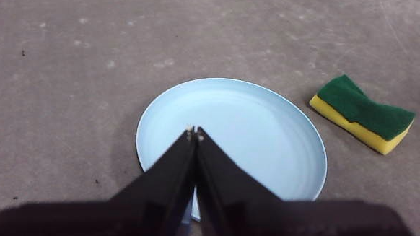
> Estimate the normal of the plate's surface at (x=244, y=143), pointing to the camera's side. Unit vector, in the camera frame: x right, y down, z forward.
[0.10, -0.71, -0.70]
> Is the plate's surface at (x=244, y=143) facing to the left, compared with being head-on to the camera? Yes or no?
no
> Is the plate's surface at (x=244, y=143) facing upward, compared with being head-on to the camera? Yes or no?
yes
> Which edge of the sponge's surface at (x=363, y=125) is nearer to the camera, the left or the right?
right
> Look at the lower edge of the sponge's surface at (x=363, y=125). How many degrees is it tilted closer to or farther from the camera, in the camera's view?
19° farther
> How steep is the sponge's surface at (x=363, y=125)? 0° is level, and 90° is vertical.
81°
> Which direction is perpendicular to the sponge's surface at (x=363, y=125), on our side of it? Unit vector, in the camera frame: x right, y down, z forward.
[-0.74, 0.27, -0.62]
